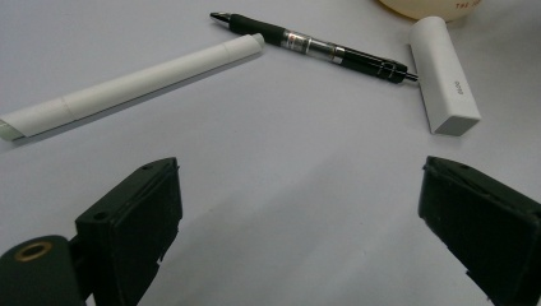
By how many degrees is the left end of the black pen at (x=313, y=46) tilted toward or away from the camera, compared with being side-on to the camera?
3 degrees away
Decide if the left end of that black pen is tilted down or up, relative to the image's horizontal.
up
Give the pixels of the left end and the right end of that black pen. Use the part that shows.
(x=211, y=14) and (x=417, y=79)
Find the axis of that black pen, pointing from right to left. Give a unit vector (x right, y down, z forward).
x=-0.94, y=-0.33, z=0.07
